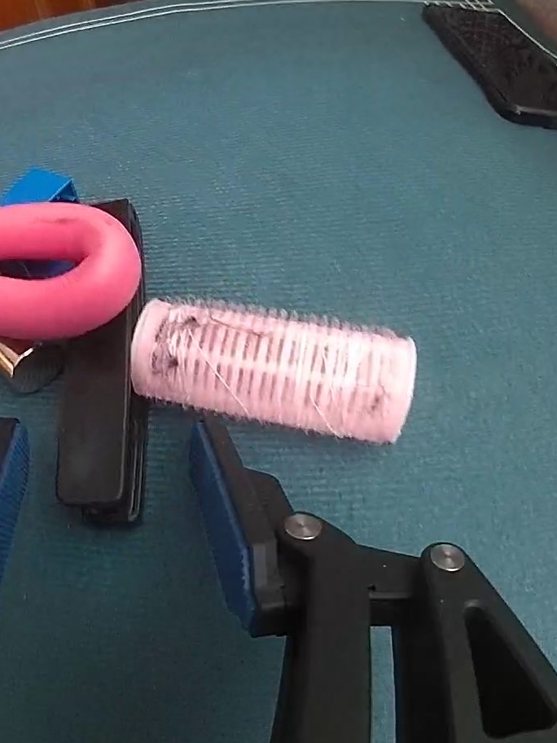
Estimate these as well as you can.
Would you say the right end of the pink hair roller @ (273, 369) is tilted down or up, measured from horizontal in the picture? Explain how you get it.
Ends: right (412, 394); left (132, 342)
Result: Down.
